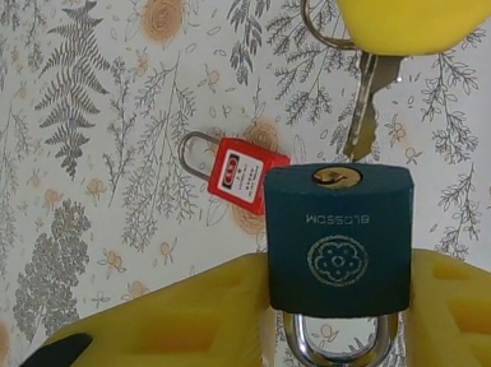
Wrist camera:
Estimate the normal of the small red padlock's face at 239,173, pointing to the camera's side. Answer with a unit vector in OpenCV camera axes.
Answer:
[-0.59, 0.02, -0.81]
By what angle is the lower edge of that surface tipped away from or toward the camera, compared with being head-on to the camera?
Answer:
0 degrees
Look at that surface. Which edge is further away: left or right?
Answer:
the left edge
